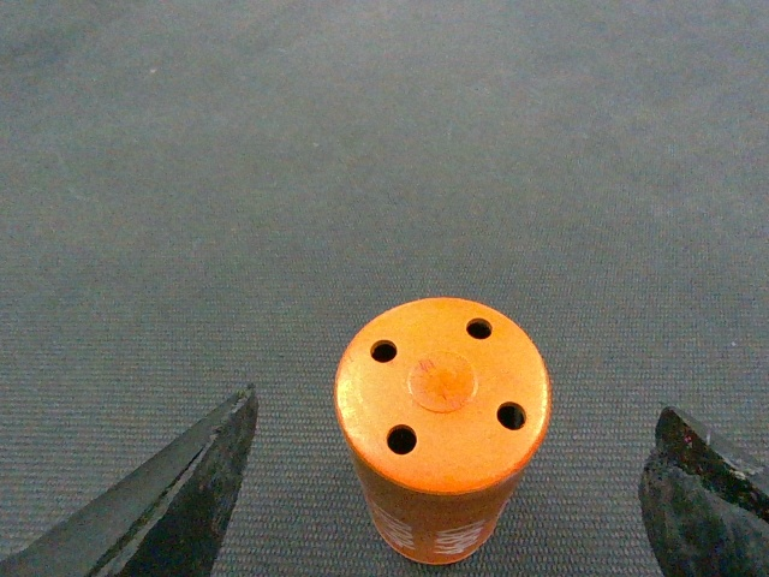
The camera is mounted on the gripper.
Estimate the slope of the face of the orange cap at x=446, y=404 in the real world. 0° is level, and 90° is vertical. 5 degrees
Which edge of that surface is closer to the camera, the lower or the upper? the lower edge
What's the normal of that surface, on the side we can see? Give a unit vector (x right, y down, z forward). [-0.03, -0.61, -0.79]
